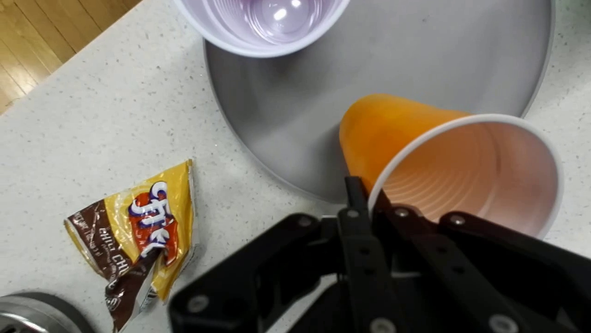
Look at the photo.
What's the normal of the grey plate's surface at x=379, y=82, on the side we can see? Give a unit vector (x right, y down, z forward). [-0.03, 0.21, -0.98]
